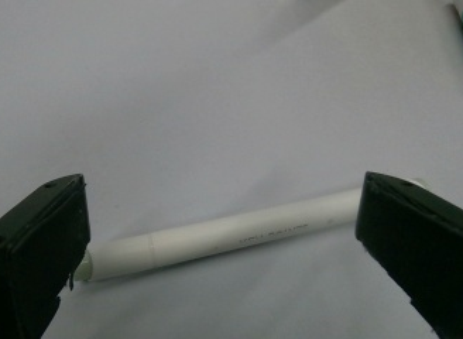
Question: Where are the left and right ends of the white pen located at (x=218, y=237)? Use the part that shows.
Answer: (x=74, y=269) and (x=367, y=203)

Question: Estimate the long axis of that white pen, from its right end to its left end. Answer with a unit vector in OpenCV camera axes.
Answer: [-0.94, 0.18, -0.30]

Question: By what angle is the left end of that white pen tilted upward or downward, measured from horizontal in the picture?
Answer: down by 13°

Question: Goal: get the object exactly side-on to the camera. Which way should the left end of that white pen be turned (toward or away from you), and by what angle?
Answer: turn it away from me by 15°

